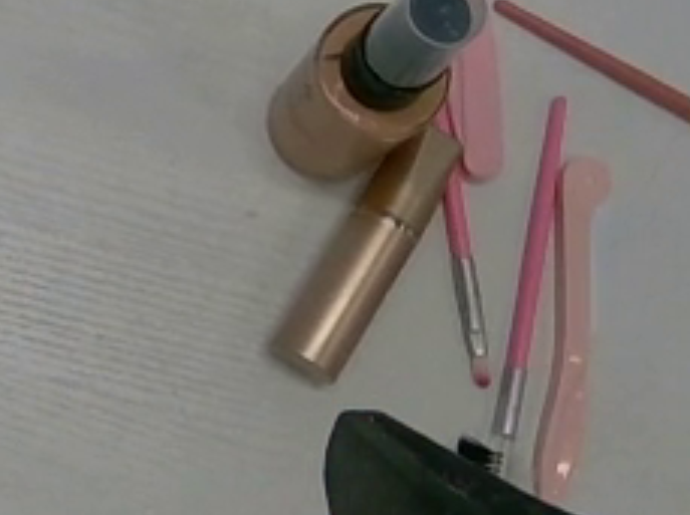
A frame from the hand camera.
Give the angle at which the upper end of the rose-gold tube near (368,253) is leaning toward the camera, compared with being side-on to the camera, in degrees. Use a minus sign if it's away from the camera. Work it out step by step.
Ends: upper (441,132); lower (297,370)
Axis, lower to upper (right, down, forward): (0.49, -0.83, 0.26)
Result: -16
